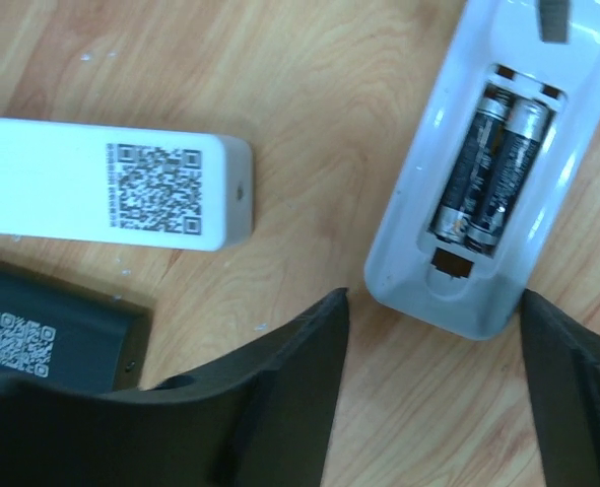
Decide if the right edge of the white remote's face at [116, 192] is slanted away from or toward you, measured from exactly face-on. toward
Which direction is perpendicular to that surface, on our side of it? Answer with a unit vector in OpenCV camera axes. (-0.33, 0.16, -0.93)
